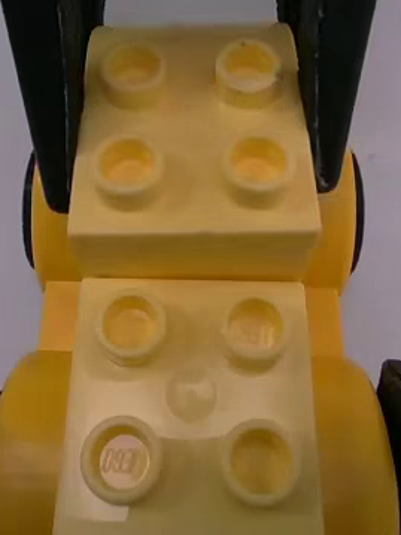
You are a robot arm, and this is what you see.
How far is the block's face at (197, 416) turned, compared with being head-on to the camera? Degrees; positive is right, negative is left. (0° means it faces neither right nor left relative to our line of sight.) 0
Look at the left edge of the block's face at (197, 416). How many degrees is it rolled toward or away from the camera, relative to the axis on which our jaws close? 0 degrees.
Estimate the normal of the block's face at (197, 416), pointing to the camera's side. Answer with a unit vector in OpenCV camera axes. x=0.00, y=-0.37, z=-0.93
